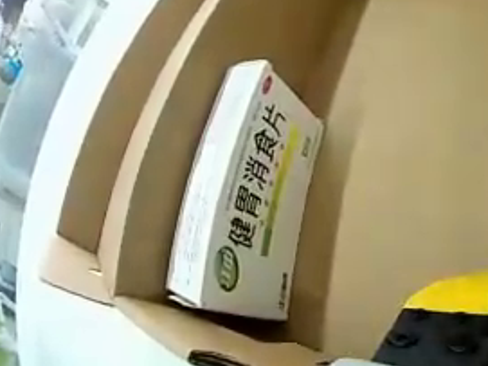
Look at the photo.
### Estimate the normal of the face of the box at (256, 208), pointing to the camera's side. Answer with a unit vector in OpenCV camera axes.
(0.68, 0.11, -0.73)

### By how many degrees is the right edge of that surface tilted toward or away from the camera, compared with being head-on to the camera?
Away by 45 deg

